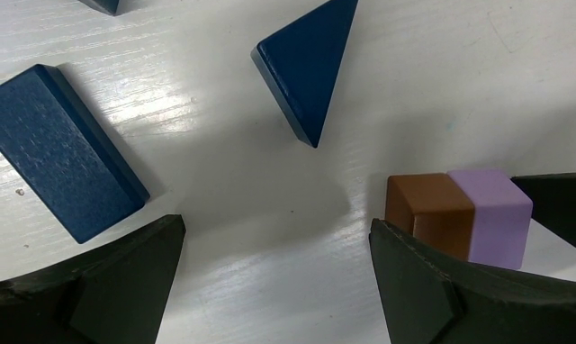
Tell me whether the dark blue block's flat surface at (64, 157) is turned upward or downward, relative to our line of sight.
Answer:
Down
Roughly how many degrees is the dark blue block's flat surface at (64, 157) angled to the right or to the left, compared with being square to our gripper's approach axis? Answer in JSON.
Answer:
{"direction": "right", "degrees": 14}
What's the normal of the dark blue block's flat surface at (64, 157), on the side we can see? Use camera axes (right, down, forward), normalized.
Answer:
x=0.19, y=0.21, z=-0.96
